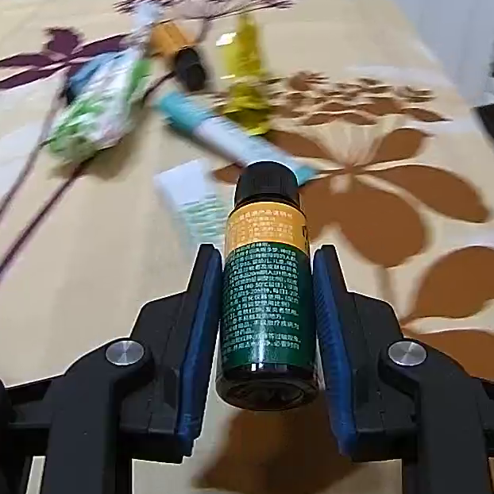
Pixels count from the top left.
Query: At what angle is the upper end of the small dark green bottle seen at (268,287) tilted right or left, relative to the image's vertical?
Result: 0°.
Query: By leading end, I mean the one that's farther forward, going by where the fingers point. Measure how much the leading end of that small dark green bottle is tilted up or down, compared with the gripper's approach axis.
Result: 25° up.
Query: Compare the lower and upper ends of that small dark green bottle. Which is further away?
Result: Upper.
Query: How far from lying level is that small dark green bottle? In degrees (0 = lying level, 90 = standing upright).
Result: 5°.
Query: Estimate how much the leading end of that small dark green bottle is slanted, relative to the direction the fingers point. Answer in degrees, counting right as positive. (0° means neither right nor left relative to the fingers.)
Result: 0
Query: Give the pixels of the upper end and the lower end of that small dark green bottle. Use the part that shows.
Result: (268,161) and (268,411)
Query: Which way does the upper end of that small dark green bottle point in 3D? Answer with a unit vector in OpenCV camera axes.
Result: [0.03, -0.79, 0.61]
